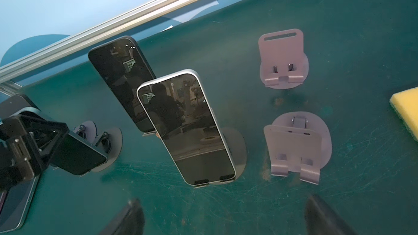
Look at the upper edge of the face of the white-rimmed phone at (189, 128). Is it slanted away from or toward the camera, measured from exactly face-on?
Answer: toward
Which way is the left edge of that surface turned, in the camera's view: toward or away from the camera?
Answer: away
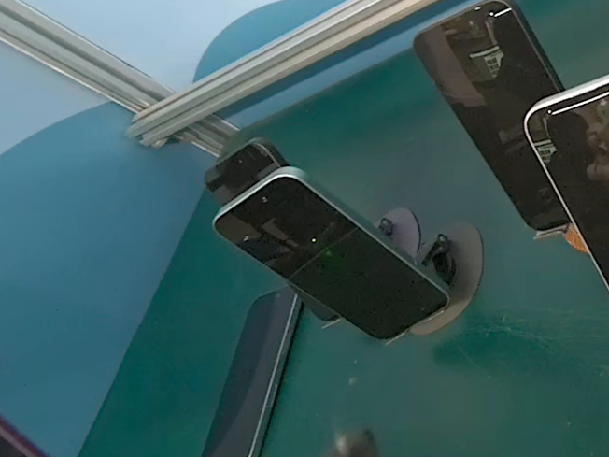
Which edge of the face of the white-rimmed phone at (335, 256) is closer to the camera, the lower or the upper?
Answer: upper
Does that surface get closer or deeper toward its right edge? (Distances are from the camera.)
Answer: closer
